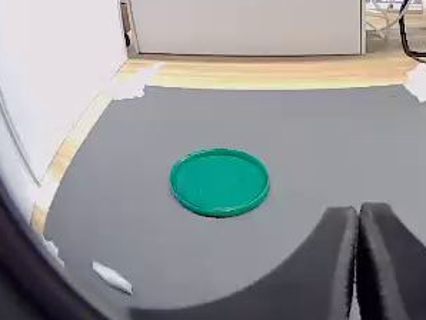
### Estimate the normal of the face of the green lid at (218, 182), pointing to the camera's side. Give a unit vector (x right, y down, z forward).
(-0.18, -0.77, -0.61)

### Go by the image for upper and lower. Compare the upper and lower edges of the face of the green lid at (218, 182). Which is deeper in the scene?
the upper edge

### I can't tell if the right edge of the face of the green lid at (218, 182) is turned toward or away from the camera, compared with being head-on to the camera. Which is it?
toward the camera

